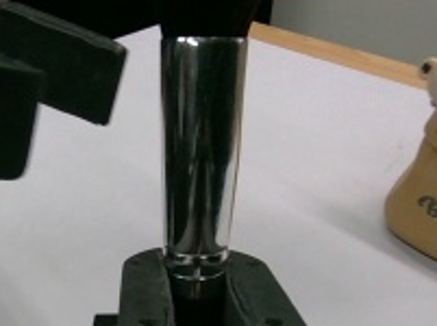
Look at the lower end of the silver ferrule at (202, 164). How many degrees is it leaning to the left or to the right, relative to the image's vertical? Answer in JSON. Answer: {"direction": "left", "degrees": 5}
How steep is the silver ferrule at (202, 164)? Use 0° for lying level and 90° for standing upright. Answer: 72 degrees.
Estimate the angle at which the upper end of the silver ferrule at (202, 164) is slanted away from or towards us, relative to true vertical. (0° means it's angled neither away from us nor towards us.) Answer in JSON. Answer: {"direction": "away", "degrees": 18}
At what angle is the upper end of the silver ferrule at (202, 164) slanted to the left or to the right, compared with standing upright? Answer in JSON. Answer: {"direction": "right", "degrees": 4}
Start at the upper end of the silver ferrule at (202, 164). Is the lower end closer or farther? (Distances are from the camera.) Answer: Farther.
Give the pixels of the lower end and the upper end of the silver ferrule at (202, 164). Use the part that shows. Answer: (192, 280) and (212, 37)
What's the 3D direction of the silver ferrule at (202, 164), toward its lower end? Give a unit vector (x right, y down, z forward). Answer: (-0.08, 0.97, 0.24)
